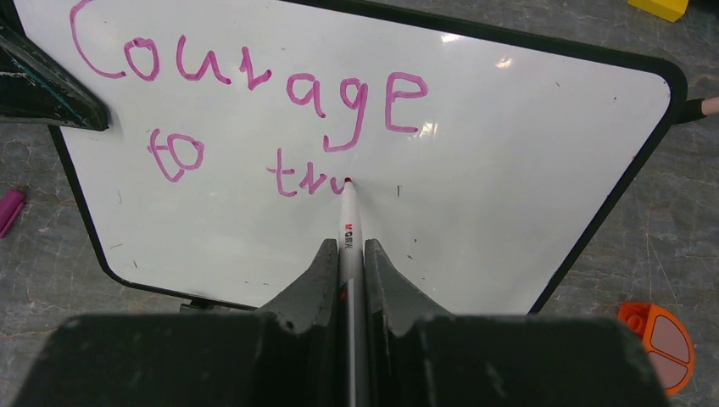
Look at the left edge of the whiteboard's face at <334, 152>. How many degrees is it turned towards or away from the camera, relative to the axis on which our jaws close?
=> 6° away from the camera
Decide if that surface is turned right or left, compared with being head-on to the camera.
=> left
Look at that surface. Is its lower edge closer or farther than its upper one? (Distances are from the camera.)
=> farther
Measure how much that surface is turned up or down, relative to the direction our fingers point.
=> 16° up
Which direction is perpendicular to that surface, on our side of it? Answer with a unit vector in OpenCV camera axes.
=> [-0.10, 0.56, -0.82]
